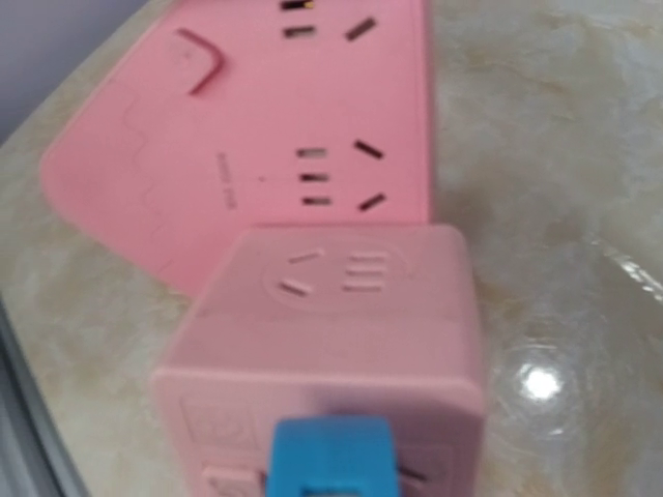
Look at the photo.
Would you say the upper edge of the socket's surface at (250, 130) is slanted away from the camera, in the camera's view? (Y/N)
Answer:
N
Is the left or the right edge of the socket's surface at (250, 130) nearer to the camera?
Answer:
the right edge
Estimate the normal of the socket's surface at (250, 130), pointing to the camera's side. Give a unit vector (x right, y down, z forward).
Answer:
[-0.20, 0.44, -0.88]
